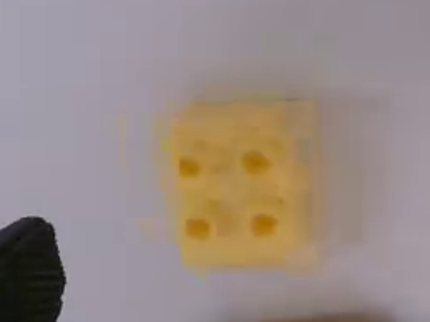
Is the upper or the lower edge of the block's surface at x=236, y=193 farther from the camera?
Lower

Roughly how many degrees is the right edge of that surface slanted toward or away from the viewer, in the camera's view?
13° toward

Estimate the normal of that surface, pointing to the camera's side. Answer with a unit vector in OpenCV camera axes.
[-0.24, 0.35, -0.91]

